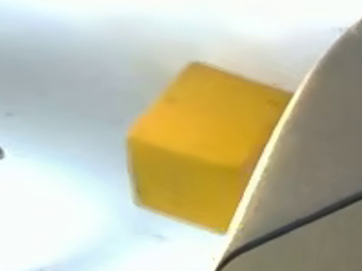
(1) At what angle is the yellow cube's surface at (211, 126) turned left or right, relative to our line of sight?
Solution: left by 8°
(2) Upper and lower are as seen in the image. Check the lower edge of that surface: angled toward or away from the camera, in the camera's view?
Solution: toward
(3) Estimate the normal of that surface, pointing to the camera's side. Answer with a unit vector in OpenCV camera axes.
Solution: [-0.13, -0.64, -0.75]
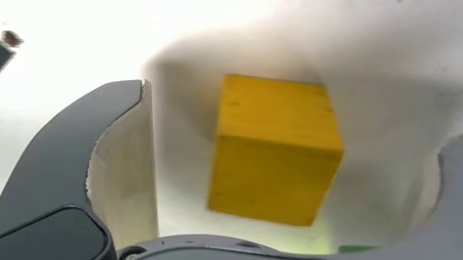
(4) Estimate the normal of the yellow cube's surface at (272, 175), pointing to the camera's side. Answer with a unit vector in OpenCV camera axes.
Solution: [-0.02, 0.54, -0.84]
